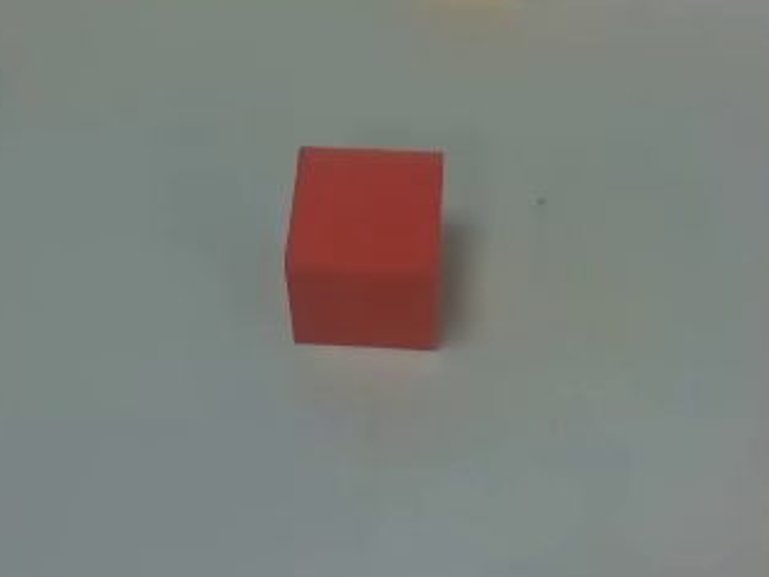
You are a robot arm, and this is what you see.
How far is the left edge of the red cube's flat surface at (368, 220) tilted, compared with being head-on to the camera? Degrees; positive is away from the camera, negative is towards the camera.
1

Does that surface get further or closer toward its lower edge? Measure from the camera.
closer

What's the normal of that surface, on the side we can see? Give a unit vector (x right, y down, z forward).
(0.00, -0.52, -0.85)

